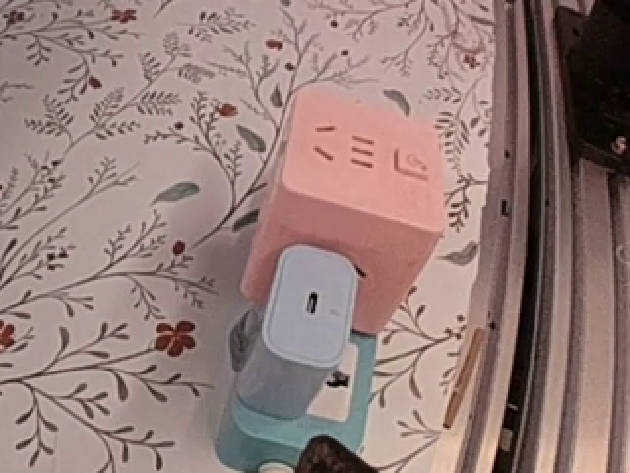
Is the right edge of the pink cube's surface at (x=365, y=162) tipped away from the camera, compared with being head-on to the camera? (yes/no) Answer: Yes
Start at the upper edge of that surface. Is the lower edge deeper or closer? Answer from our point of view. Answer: Closer
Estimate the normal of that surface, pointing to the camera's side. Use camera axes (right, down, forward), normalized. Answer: [0.27, -0.65, -0.71]
